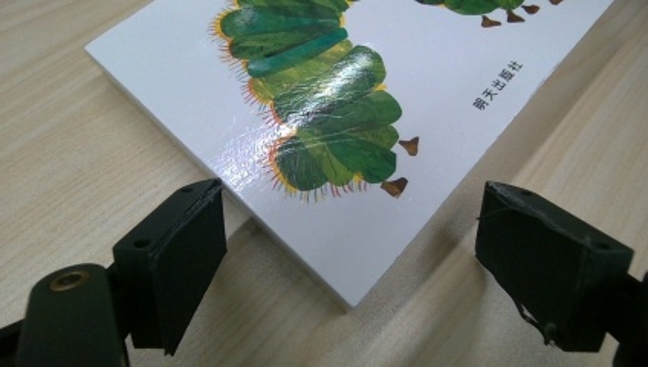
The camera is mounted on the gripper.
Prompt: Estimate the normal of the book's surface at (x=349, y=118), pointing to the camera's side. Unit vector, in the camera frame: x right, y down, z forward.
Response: (0.01, -0.40, -0.92)

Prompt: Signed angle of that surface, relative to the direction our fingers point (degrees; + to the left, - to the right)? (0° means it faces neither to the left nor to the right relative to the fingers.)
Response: -1

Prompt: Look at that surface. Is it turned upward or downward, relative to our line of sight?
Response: upward

